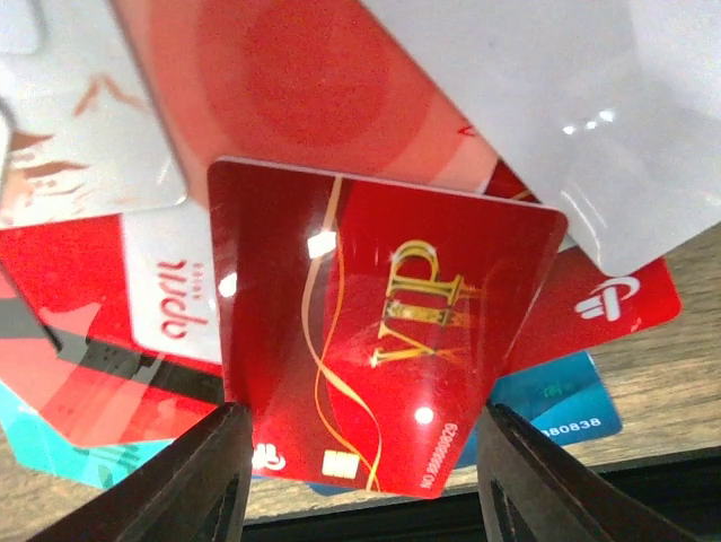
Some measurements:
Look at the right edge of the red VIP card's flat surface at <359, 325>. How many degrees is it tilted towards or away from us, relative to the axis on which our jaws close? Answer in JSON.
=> {"direction": "towards", "degrees": 4}
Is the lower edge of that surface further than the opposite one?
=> yes
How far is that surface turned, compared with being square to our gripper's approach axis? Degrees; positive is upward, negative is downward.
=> -11
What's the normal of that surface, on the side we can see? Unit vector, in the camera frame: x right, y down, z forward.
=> (-0.08, 0.59, -0.81)
